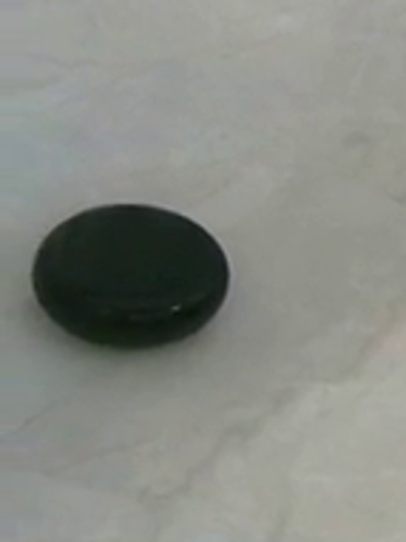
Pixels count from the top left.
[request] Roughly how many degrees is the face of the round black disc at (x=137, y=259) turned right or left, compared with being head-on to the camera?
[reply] 7° right
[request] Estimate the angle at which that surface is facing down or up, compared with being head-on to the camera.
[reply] 40° up
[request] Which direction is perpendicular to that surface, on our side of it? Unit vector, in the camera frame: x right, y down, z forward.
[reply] x=0.13, y=-0.63, z=-0.76
